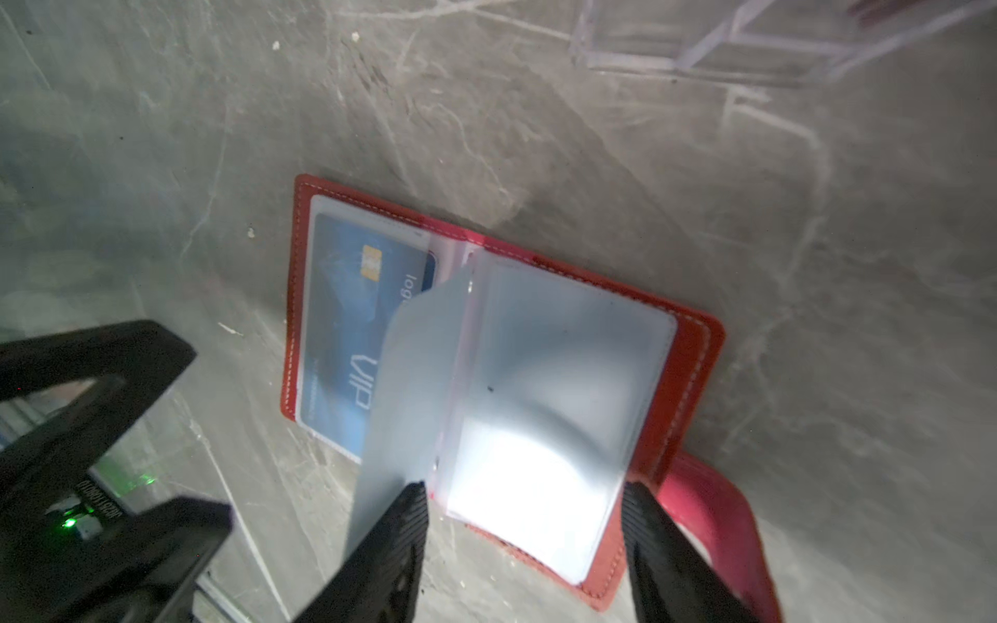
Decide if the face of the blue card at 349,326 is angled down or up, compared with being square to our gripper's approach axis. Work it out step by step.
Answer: Normal (right, down, forward): (-0.42, 0.20, -0.89)
Fingers: (0.04, -0.47, 0.88)
Result: Up
